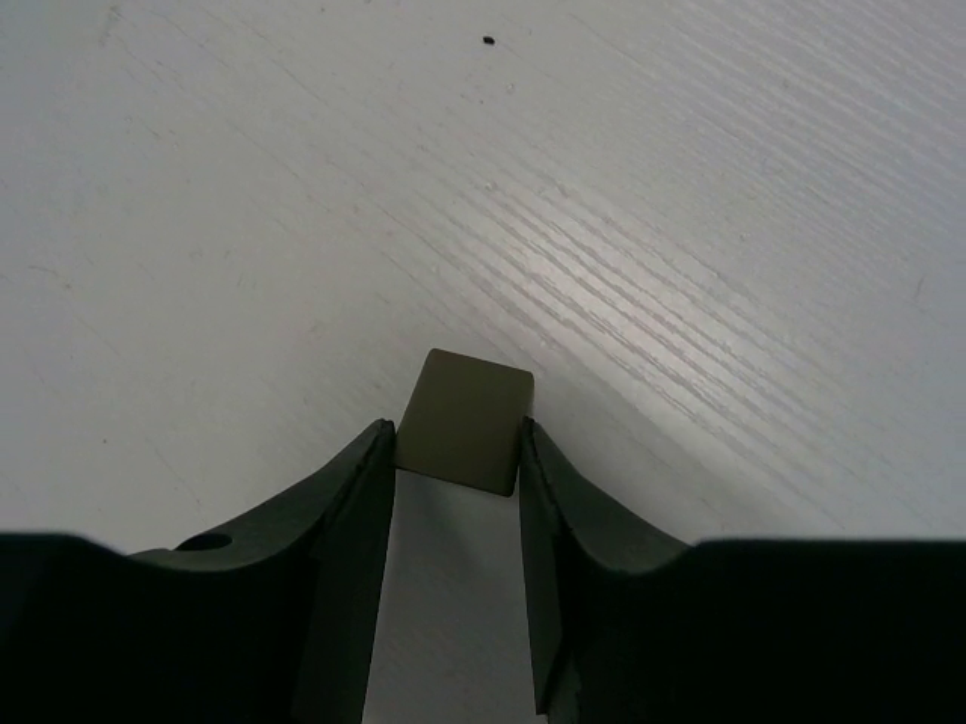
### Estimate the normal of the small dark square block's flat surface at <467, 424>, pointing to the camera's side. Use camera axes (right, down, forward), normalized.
(0.07, -0.61, -0.79)

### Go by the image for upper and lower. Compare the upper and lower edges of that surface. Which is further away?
Upper.

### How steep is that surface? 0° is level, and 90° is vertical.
36°.

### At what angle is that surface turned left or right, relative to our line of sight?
Right by 3°.

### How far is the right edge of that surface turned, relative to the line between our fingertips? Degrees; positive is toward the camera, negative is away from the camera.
-4

